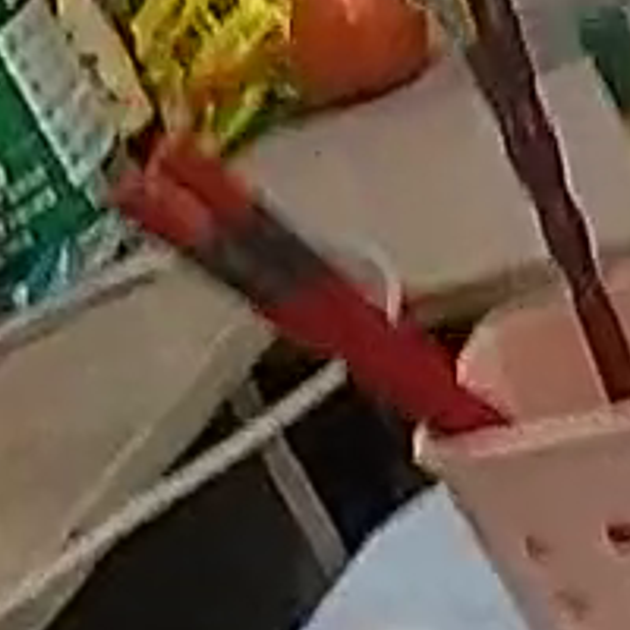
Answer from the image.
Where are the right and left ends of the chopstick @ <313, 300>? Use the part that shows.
<491, 441> and <137, 158>

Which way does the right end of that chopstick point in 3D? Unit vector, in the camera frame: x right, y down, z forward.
x=0.74, y=0.58, z=0.35

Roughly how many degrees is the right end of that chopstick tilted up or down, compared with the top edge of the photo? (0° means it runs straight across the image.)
Down by 39°

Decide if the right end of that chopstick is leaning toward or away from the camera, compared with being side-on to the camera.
Away

